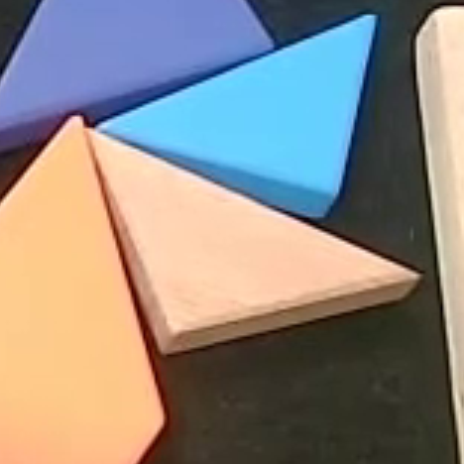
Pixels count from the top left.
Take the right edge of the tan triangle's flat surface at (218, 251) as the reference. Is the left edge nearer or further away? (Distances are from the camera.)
nearer
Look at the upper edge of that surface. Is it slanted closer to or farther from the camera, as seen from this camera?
farther
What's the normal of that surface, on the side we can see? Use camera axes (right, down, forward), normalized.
[0.27, -0.46, -0.85]
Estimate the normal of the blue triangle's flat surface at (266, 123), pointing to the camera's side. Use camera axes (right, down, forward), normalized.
[0.22, -0.48, -0.85]
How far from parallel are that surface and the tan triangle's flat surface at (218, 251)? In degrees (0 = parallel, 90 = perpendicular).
3°
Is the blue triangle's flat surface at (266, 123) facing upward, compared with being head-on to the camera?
yes
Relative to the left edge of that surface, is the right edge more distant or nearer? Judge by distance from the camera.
more distant
